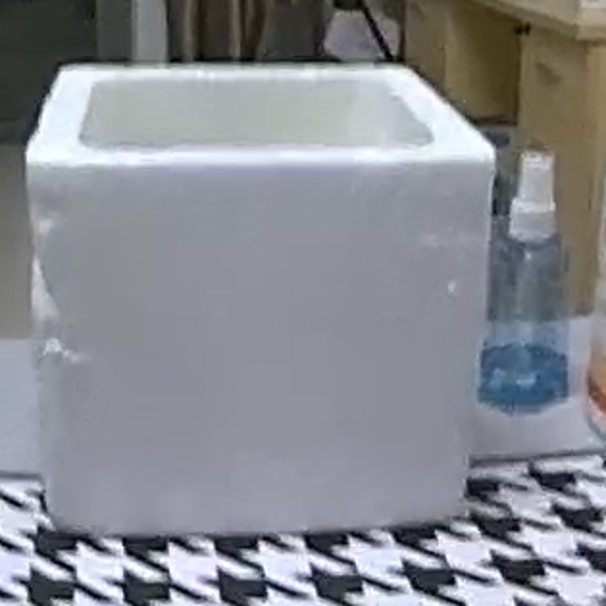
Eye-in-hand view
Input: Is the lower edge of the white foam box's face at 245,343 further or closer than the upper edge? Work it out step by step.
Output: Normal (right, down, forward): x=0.11, y=0.38, z=-0.92
Result: Further
